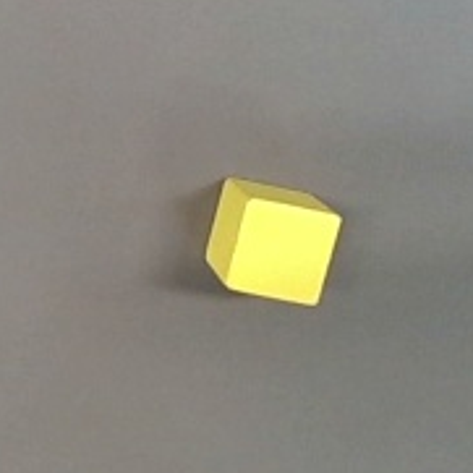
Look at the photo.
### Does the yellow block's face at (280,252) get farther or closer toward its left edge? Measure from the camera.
closer

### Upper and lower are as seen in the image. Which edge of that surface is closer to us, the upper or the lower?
upper

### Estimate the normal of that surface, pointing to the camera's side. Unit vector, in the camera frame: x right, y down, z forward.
[0.24, 0.28, -0.93]

